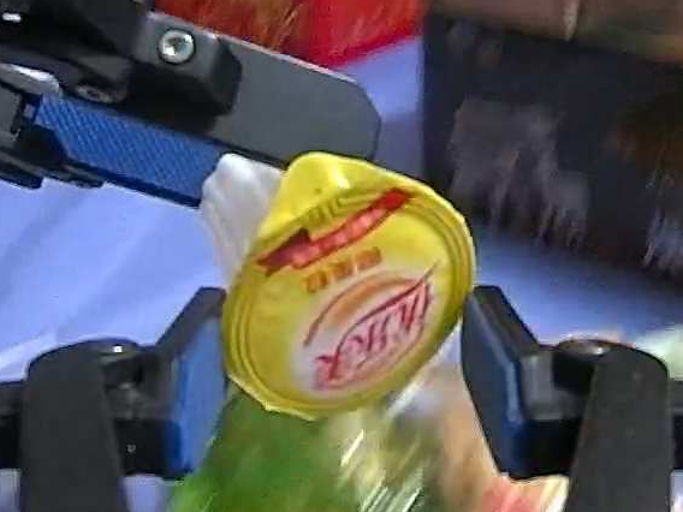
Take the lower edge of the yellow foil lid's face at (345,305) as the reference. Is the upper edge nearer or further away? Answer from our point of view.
Nearer.
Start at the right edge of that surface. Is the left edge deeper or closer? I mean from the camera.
Closer.
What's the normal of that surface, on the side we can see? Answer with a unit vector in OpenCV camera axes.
x=0.32, y=0.41, z=-0.85
